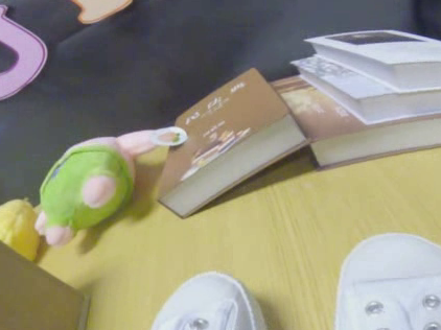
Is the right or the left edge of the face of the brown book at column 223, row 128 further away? left
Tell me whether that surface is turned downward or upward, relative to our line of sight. up
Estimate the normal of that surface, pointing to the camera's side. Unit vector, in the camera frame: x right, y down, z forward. x=-0.65, y=-0.65, z=-0.39
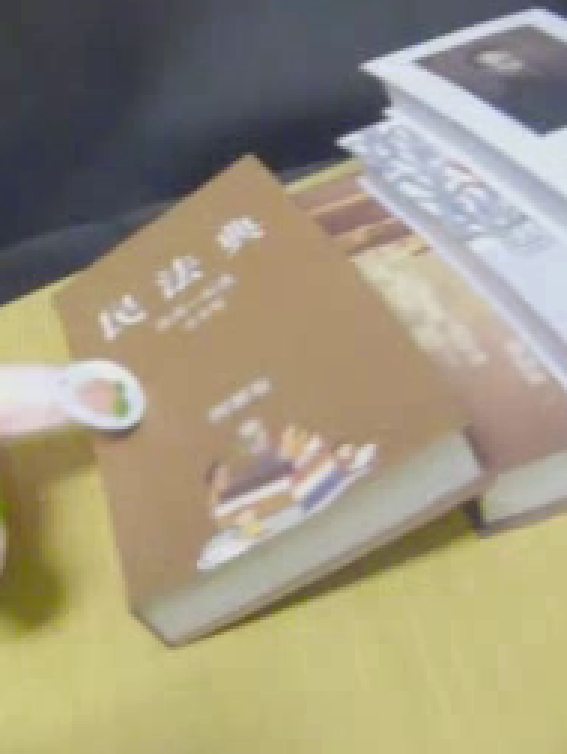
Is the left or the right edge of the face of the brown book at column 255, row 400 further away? left
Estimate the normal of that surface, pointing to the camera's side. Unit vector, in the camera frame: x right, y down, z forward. x=-0.45, y=-0.62, z=-0.65
